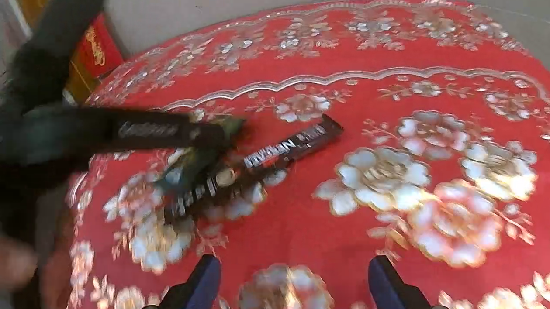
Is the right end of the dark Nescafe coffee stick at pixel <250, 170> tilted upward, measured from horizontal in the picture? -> yes
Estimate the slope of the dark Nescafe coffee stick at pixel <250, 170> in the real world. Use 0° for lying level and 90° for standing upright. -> 0 deg
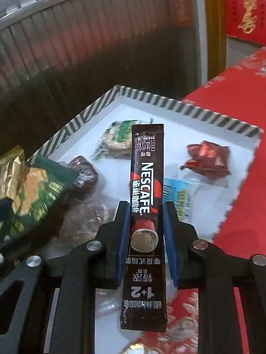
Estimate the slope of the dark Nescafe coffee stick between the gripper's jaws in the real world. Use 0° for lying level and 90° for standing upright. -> 0 deg
